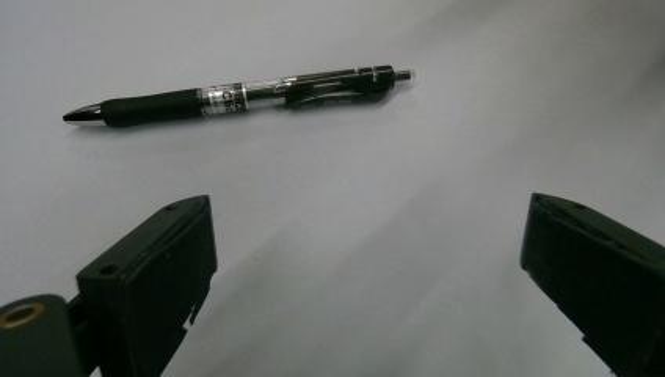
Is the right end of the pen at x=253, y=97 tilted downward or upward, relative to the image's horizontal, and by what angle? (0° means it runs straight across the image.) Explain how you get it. Ends: right x=413, y=78; left x=63, y=120
Result: 7° up
